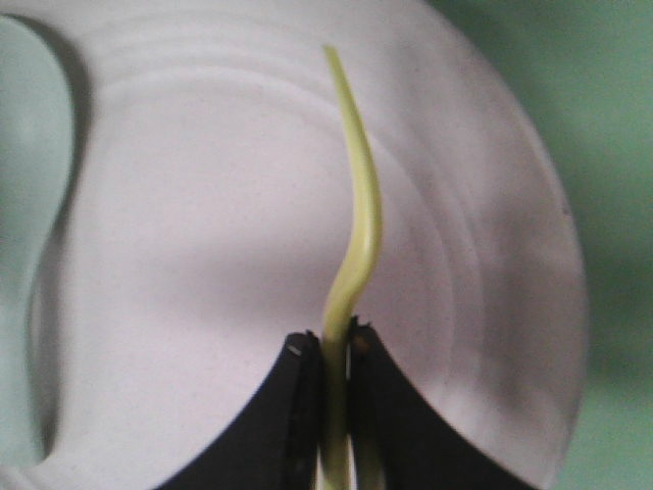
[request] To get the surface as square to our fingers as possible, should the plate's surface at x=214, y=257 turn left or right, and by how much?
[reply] turn it right by 4 deg
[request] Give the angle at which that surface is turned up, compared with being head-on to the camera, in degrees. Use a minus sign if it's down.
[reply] -10
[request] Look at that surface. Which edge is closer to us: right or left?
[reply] right
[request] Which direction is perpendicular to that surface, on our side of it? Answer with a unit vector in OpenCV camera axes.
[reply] x=-0.07, y=0.15, z=-0.99
